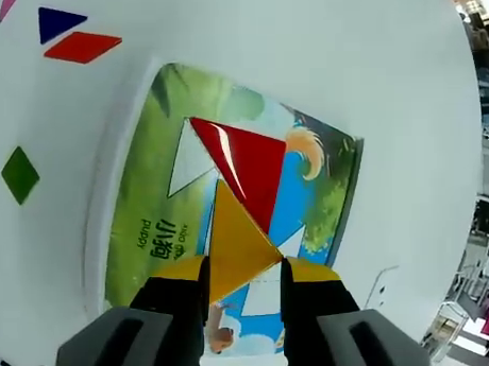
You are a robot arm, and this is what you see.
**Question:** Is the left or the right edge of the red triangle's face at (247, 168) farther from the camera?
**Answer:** Right.

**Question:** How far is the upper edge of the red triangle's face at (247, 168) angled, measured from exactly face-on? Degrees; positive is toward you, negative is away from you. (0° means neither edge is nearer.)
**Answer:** 3

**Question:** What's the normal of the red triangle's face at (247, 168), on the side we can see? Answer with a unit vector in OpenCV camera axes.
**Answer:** [0.33, 0.11, -0.94]

